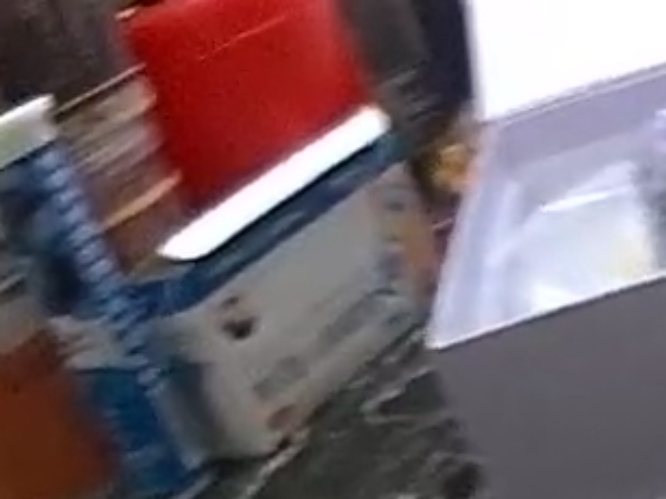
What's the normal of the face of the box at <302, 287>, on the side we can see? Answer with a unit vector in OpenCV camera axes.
x=0.67, y=-0.11, z=-0.73
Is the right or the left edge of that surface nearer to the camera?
The left edge
